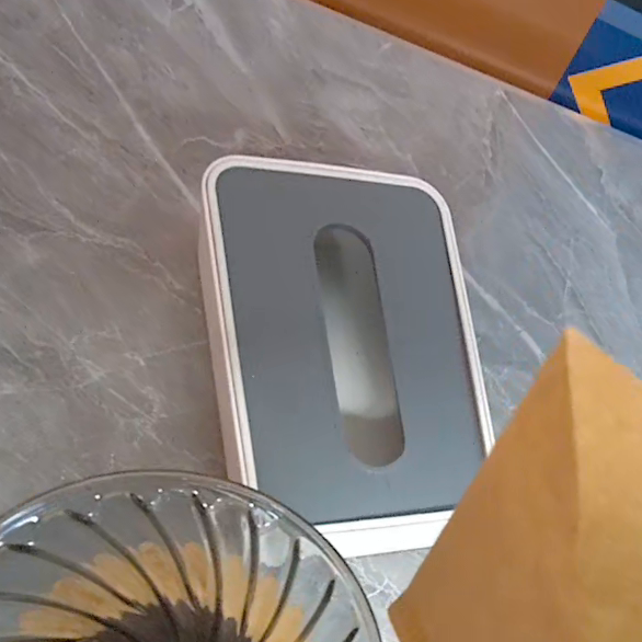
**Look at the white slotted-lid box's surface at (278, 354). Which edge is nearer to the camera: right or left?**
left

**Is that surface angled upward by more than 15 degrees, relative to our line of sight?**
yep

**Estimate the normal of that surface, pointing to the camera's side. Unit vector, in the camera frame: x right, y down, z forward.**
(0.21, -0.45, -0.87)

